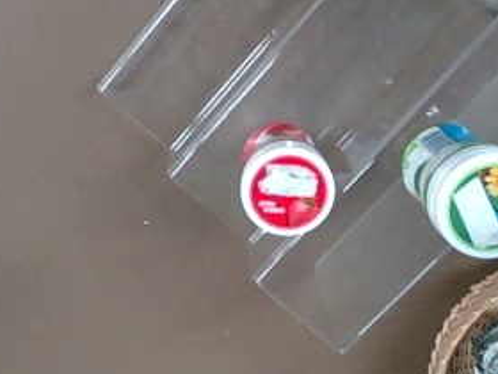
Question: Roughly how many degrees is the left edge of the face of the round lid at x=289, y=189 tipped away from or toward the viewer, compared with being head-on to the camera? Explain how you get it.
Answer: Normal (right, down, forward): x=0.06, y=0.27, z=-0.96
Result: 7 degrees toward

